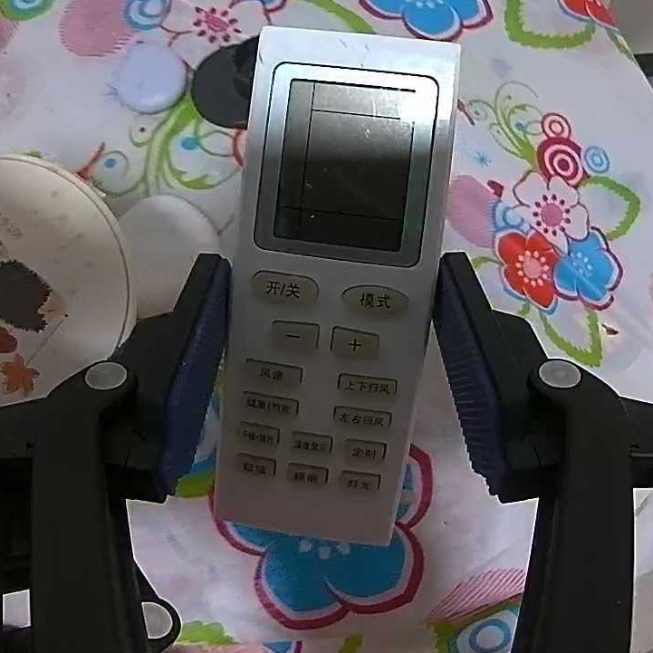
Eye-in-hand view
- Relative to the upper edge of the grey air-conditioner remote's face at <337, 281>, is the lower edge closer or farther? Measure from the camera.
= Farther.
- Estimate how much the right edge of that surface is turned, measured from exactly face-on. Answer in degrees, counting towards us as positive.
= 4
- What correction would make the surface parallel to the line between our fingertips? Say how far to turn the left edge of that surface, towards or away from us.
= Turn it towards us by 4°.
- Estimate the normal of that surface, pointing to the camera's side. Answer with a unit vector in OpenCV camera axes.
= (-0.08, 0.24, -0.97)
